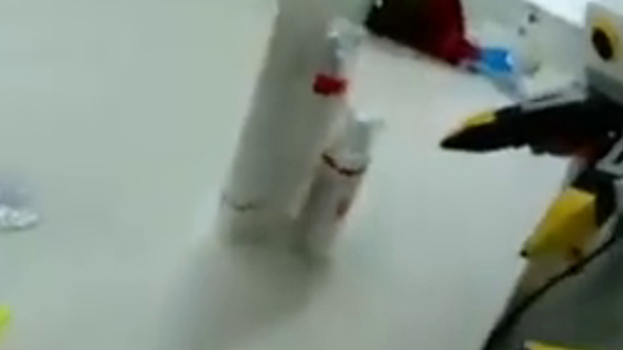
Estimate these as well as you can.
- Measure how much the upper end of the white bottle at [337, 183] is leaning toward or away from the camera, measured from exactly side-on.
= 28° toward
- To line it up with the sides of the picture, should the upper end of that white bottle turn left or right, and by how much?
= turn it 23° left
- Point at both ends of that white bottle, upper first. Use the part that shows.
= [365, 115] and [306, 251]
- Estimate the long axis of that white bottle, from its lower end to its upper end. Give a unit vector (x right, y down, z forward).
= [0.33, -0.82, -0.46]
